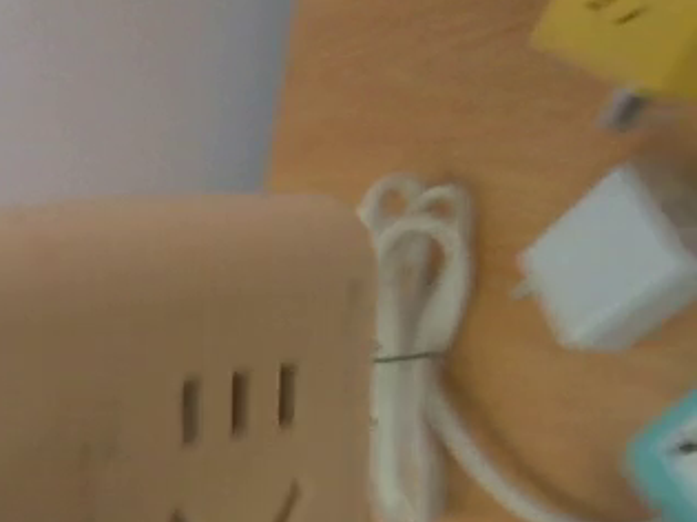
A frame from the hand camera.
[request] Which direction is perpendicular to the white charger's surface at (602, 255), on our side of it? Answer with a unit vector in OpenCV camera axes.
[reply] x=-0.82, y=-0.09, z=-0.56
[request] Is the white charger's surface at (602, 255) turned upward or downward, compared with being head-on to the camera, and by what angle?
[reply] 8° up
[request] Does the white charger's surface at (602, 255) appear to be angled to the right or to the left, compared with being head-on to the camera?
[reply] left
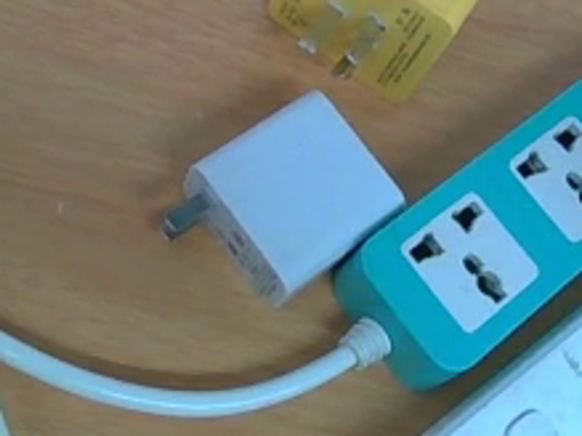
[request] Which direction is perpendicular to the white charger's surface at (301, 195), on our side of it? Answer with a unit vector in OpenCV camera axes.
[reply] x=0.21, y=-0.32, z=-0.92
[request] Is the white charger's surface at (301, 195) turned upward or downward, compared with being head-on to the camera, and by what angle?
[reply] 21° up
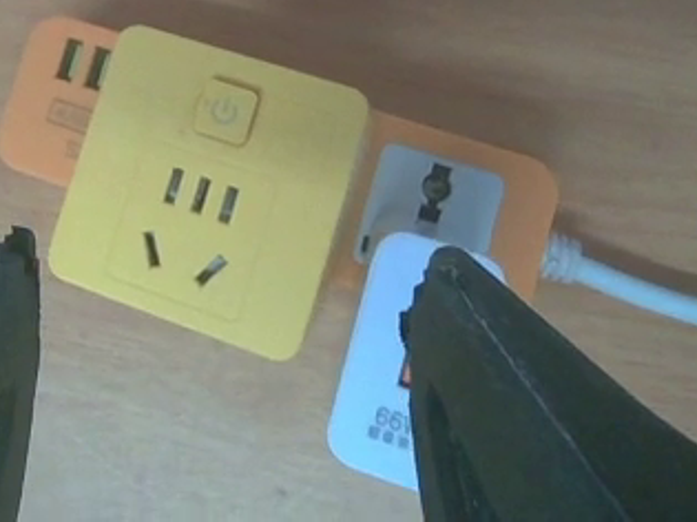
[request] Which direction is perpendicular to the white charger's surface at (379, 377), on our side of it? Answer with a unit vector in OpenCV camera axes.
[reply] x=-0.01, y=0.12, z=-0.99
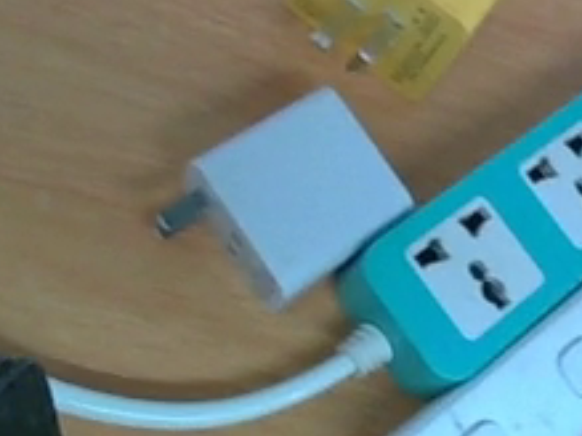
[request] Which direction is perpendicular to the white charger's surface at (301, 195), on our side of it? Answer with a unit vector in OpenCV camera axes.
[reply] x=0.19, y=-0.29, z=-0.94
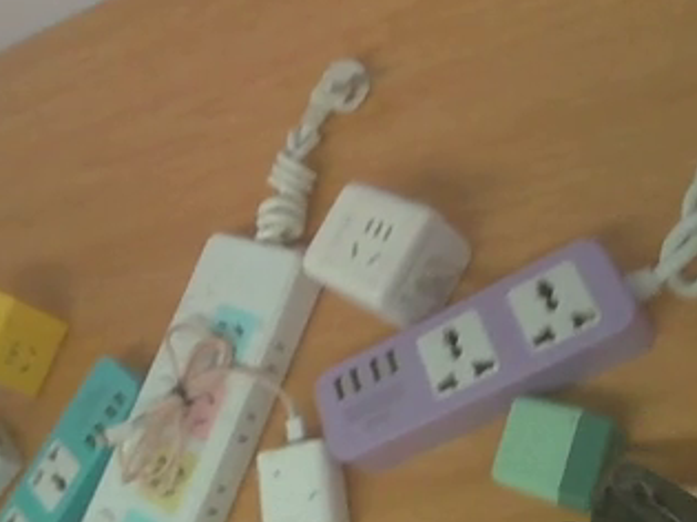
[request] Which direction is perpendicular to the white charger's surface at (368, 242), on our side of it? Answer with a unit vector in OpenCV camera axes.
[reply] x=-0.52, y=-0.38, z=-0.77
